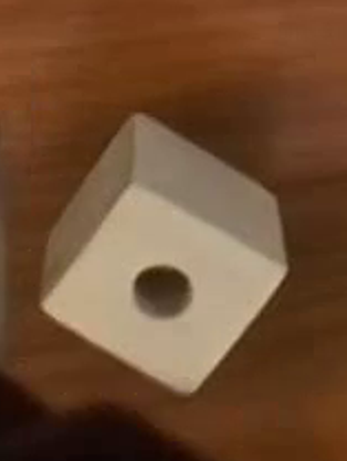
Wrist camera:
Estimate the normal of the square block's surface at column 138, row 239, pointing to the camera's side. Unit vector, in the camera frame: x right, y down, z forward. x=-0.03, y=0.49, z=-0.87
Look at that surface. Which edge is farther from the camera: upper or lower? Lower.
